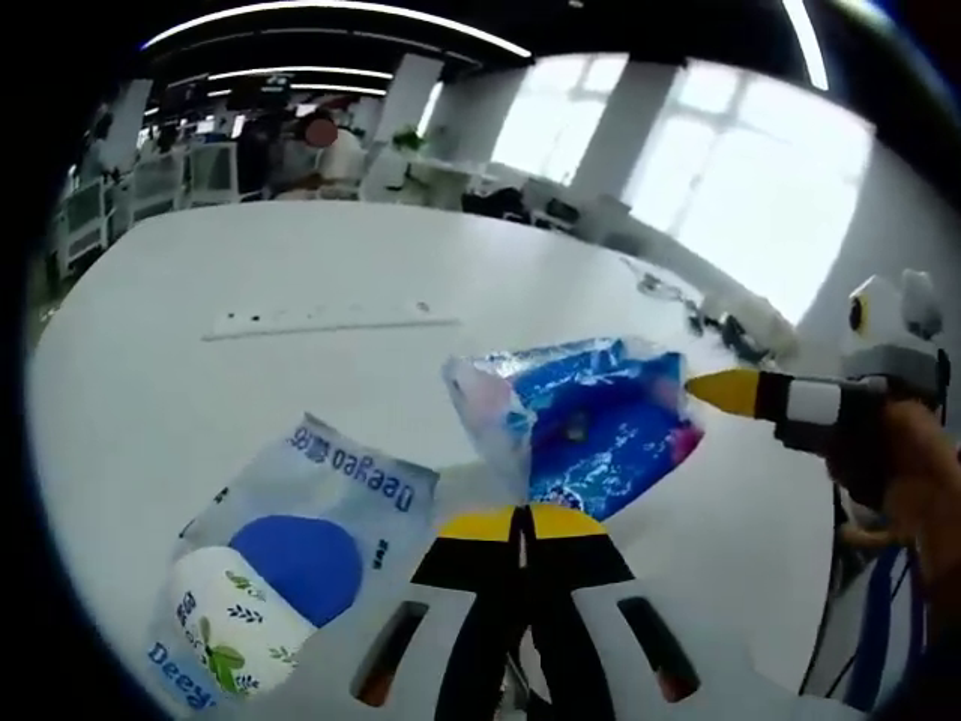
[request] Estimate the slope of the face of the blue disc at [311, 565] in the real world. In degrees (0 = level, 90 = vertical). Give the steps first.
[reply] Normal (right, down, forward): (0.31, -0.75, -0.58)
Up: (0.27, -0.77, -0.57)
Result: 3°.
